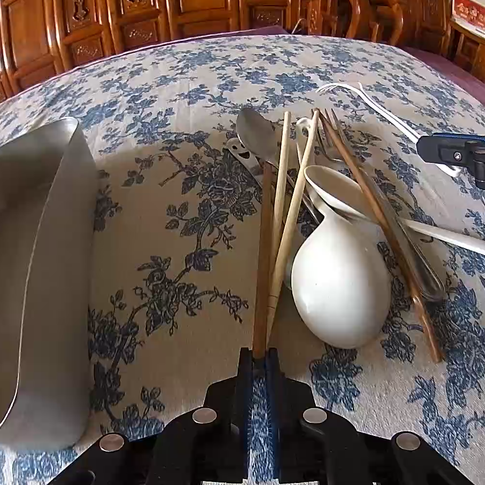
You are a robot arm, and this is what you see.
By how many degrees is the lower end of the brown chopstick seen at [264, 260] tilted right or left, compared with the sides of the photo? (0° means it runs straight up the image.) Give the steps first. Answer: Ends: lower [258, 358]; upper [268, 162]
Result: 3 degrees left
